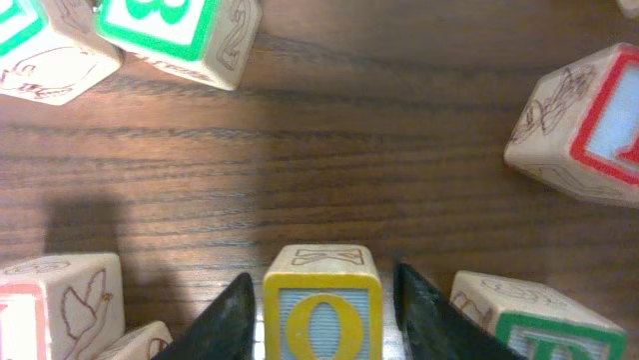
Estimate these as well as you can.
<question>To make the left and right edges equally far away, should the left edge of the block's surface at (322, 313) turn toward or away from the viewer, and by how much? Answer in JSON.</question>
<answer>{"turn": "toward", "degrees": 2}</answer>
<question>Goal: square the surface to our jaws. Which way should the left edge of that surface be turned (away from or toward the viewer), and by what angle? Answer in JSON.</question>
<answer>{"turn": "toward", "degrees": 2}</answer>
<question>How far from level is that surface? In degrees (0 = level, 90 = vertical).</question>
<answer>3 deg.</answer>
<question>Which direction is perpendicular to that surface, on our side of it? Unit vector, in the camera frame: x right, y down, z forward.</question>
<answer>[-0.04, -0.03, -1.00]</answer>
